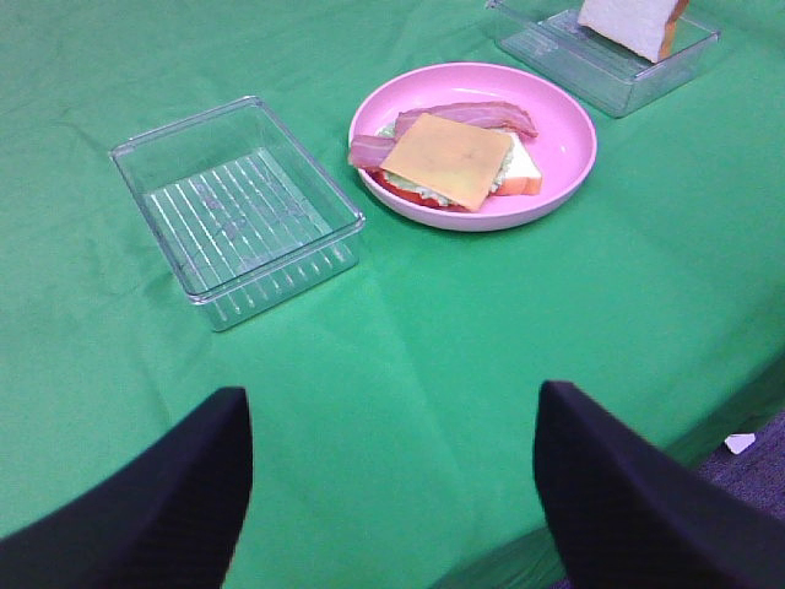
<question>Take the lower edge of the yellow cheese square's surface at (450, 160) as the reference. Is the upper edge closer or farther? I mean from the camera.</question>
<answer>farther</answer>
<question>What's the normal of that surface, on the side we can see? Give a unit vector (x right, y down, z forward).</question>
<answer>[0.04, -0.42, -0.91]</answer>
